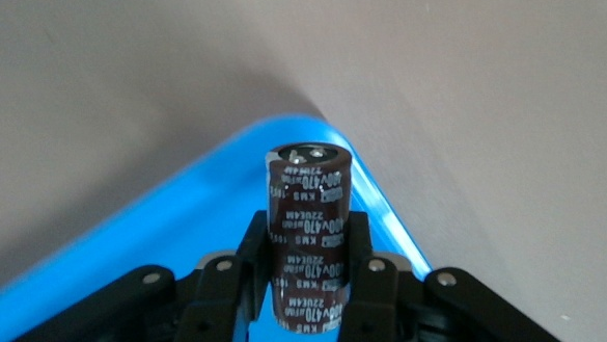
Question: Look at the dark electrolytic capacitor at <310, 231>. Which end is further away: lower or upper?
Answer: lower

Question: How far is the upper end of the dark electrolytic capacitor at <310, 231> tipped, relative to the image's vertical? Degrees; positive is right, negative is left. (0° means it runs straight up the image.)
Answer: 2

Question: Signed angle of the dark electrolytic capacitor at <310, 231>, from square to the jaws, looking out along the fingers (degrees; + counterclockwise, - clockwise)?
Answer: -4

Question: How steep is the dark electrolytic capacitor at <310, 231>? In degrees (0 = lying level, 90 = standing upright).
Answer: 2 deg

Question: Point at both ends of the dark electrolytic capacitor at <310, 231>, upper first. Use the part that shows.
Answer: <313, 142> and <306, 333>

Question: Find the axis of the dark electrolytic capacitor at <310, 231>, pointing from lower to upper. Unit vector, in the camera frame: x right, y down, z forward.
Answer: (0.03, -0.96, -0.27)

